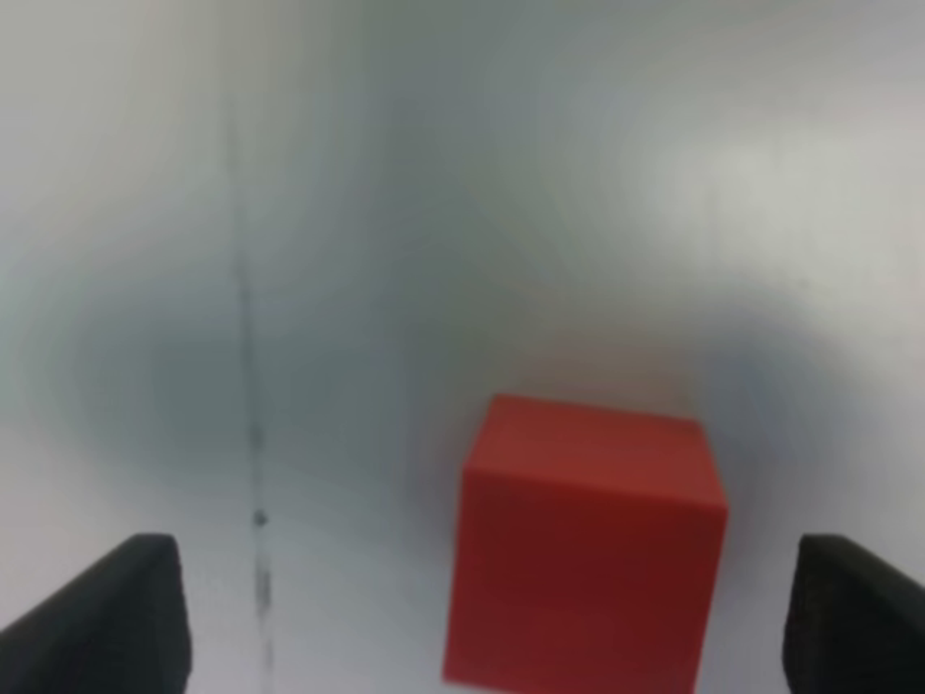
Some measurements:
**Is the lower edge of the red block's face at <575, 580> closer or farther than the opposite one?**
farther

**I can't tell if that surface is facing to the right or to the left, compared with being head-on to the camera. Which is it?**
to the left

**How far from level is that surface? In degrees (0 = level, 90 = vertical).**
6 degrees

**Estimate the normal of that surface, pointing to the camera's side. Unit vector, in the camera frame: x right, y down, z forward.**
[-0.25, 0.25, -0.94]

